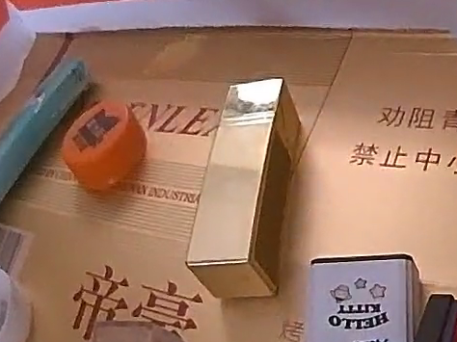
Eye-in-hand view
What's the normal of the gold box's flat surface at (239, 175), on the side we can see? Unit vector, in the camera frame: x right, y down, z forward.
[-0.37, -0.58, -0.73]
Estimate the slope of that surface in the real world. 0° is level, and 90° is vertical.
2 degrees
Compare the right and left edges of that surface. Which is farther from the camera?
left
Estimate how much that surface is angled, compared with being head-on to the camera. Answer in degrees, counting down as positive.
-38
